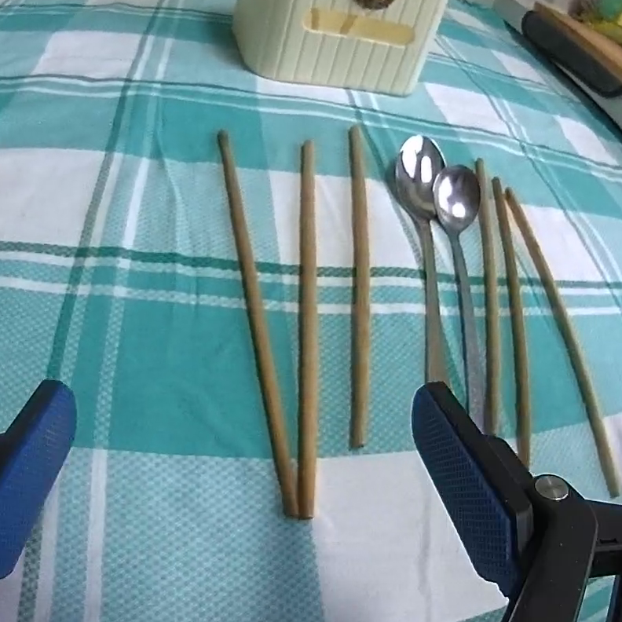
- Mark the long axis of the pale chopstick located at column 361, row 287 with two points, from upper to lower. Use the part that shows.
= column 355, row 126 and column 357, row 448
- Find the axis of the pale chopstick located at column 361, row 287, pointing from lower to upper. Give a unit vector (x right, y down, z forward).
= x=0.07, y=-0.79, z=0.61
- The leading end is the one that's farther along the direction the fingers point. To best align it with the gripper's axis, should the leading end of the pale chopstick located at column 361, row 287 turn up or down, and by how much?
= turn it down by 31 degrees
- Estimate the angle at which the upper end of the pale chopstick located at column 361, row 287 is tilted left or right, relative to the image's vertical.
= 0 degrees
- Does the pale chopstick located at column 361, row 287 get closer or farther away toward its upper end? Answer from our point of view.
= farther away
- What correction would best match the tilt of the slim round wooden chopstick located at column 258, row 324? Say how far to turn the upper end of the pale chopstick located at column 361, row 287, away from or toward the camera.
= turn it toward the camera by 7 degrees
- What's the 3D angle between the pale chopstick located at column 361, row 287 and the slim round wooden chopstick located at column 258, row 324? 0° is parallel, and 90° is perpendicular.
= 17 degrees
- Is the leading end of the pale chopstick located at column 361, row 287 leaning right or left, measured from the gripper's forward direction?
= right
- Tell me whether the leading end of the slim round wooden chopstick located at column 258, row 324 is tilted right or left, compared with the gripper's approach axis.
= left
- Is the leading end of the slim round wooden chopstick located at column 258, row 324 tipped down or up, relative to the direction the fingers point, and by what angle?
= up by 33 degrees
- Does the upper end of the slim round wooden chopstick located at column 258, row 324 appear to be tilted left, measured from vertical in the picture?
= yes
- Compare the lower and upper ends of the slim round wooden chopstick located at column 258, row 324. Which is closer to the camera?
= the lower end
